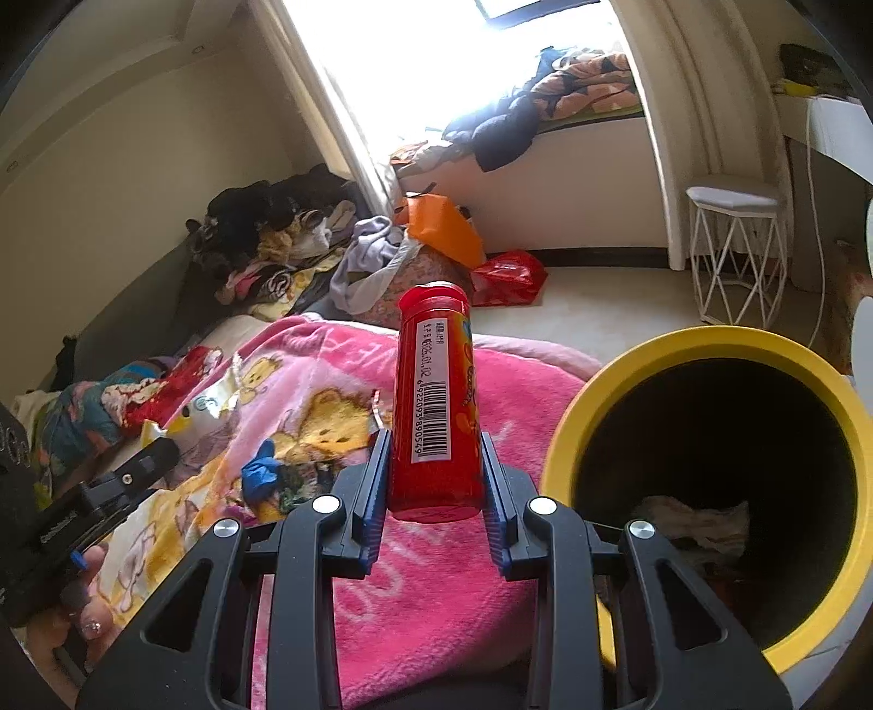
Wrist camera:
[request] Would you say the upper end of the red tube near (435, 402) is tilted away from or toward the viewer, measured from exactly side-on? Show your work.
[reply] Ends: upper (438, 282); lower (433, 523)
Axis, lower to upper (right, down, forward): x=0.02, y=-0.80, z=0.60
Result: away
